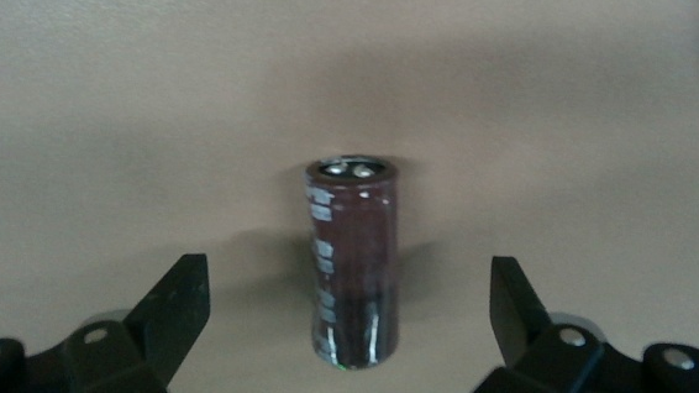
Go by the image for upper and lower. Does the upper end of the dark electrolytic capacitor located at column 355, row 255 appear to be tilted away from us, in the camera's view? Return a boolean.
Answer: false
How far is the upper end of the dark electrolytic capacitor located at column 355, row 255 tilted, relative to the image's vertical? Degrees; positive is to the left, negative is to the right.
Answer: 3
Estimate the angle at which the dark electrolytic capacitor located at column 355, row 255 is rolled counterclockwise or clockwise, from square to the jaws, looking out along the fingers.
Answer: 1° CCW
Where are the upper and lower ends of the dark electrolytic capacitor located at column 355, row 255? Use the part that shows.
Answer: column 350, row 155 and column 361, row 368
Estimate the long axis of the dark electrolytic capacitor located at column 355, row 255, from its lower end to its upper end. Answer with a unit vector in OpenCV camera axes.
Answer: [-0.06, -0.94, -0.34]
